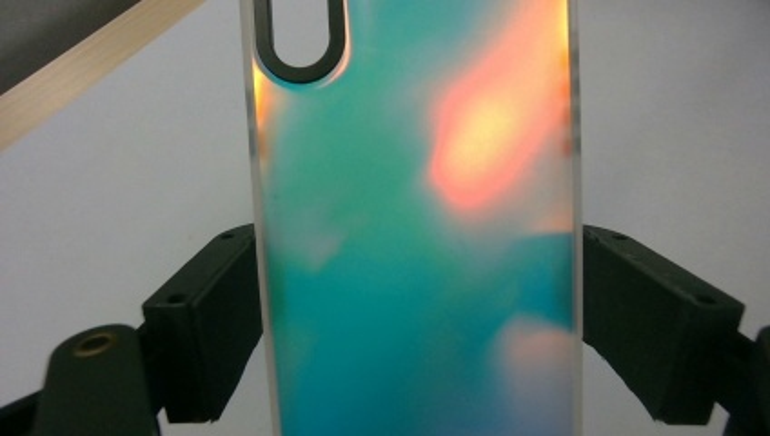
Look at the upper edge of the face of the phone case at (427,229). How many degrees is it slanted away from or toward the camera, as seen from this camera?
toward the camera by 7 degrees
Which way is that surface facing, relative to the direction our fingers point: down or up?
up
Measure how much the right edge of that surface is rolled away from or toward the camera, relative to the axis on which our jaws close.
0 degrees
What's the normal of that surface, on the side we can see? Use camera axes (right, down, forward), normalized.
x=0.00, y=0.08, z=-1.00
